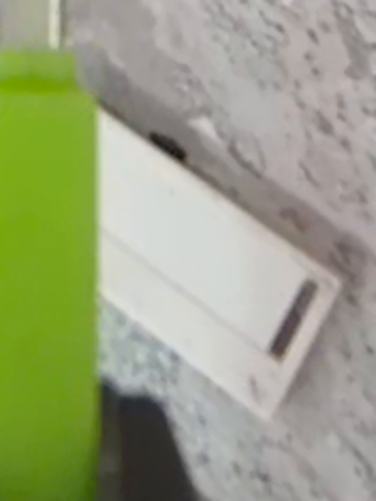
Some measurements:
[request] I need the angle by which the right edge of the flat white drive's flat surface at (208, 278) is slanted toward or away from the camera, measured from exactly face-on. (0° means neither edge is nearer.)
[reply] 6° toward
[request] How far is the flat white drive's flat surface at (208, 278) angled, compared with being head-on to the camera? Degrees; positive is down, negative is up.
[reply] 1
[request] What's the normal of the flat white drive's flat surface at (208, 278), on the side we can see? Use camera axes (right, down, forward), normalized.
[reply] (-0.12, 0.00, -0.99)
